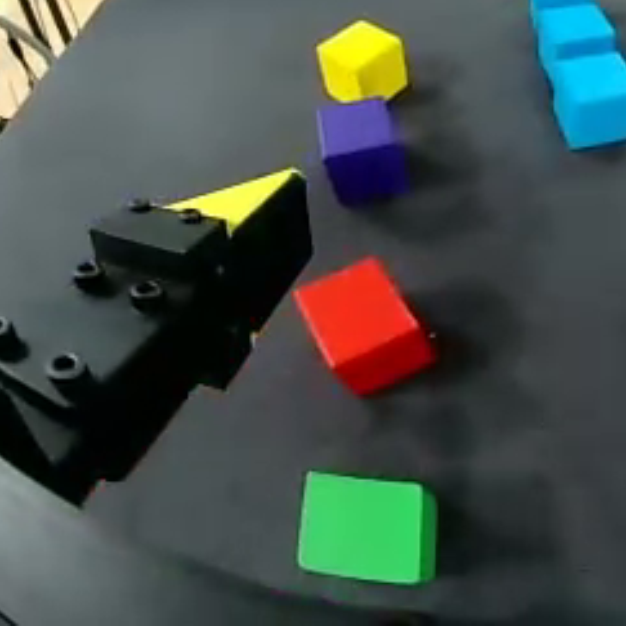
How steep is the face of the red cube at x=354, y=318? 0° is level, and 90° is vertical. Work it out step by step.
Normal (right, down, forward): [-0.28, -0.43, -0.86]
Up: [-0.27, -0.45, -0.85]
Result: 2 degrees
